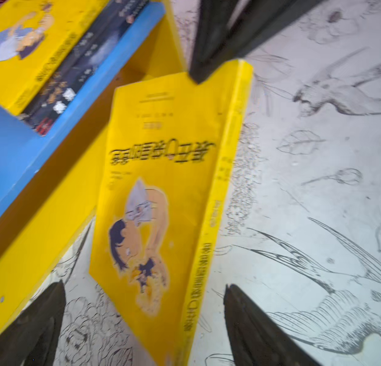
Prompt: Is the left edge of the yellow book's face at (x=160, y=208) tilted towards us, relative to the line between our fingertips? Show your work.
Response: Normal (right, down, forward): [-0.60, -0.07, -0.80]
Line between the fingertips: [0.97, -0.01, 0.24]
Result: no

